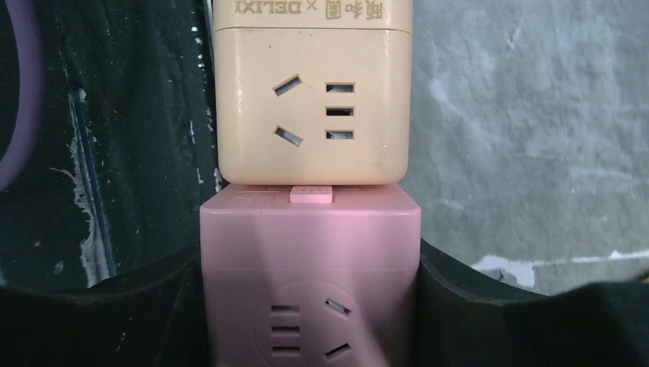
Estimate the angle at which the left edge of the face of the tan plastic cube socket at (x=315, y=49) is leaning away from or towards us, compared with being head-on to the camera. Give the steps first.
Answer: Normal (right, down, forward): x=-0.02, y=0.14, z=-0.99
Result: away by 2 degrees
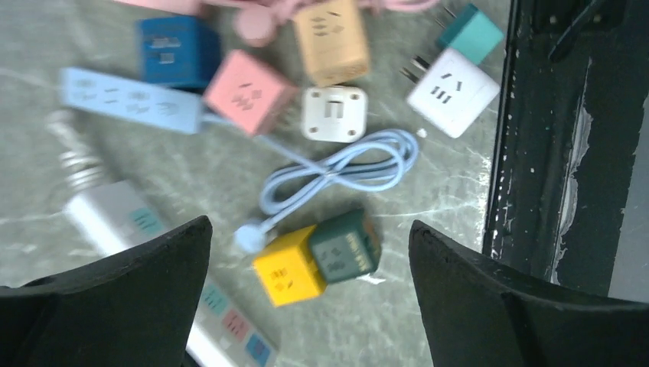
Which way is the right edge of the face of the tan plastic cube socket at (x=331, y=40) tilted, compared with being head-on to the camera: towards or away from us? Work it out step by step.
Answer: Normal (right, down, forward): x=-0.19, y=0.09, z=-0.98
Result: towards
